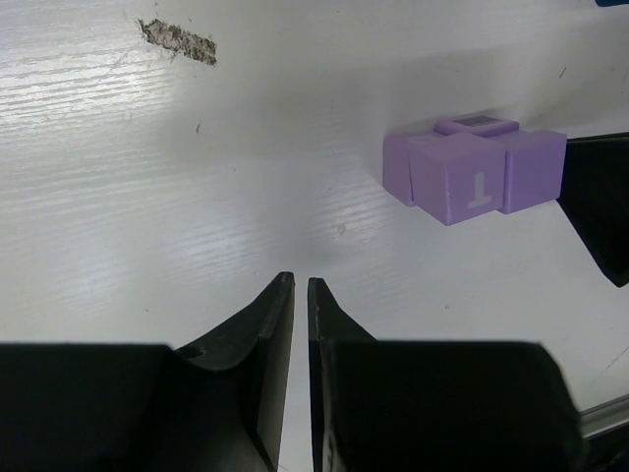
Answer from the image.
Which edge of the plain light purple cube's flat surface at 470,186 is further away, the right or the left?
the right edge

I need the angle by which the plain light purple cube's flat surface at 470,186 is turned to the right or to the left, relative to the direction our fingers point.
to the right by 18°

